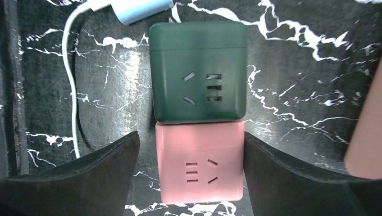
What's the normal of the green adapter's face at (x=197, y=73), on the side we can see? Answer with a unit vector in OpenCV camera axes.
(0.02, 0.15, -0.99)
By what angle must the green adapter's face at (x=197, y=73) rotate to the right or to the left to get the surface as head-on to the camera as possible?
Turn it left by 3°
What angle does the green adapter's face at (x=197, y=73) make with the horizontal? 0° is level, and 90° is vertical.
6°
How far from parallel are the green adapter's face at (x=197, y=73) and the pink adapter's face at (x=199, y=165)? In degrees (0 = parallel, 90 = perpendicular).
1°
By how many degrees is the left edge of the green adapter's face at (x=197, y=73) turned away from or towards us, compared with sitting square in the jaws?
0°
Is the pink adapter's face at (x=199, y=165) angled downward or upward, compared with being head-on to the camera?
Down
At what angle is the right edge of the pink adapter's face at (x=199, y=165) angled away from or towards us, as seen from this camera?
Away by 4°
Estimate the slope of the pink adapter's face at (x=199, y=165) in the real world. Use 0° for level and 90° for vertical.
6°
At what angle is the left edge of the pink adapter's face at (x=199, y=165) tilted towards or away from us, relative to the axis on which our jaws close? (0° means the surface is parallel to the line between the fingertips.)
Towards by 1°
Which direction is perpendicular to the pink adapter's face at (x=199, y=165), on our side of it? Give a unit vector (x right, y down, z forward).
(0.03, 0.13, -0.99)
